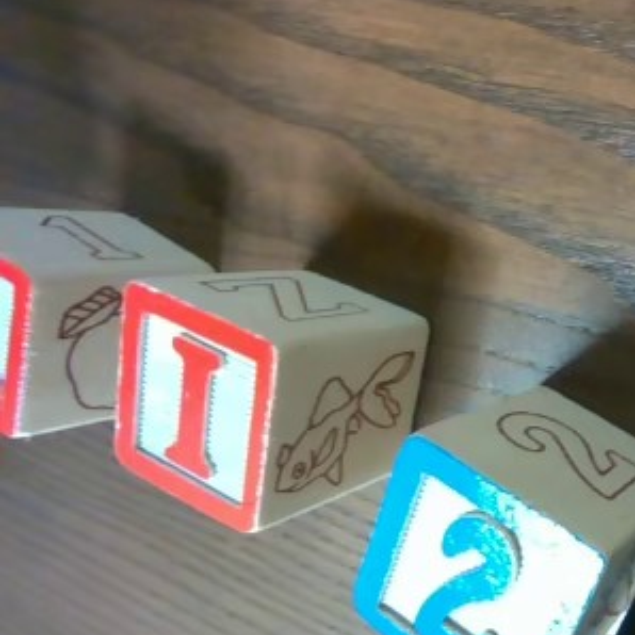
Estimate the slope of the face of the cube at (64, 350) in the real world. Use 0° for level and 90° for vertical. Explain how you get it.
Normal (right, down, forward): (0.70, 0.32, -0.64)
Up: (-0.73, 0.11, -0.67)
Result: 87°
